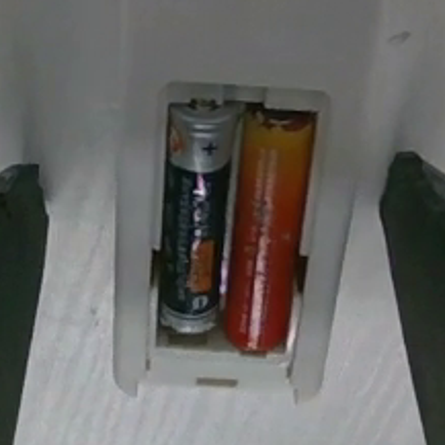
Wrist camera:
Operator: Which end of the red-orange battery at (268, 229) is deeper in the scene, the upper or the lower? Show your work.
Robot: Ends: upper (281, 110); lower (255, 352)
Axis, lower to upper (right, down, forward): x=0.06, y=-0.82, z=-0.58
Result: lower
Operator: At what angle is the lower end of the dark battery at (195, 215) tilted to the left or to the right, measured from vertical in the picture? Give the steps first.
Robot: Ends: lower (188, 333); upper (202, 102)
Result: left by 4 degrees
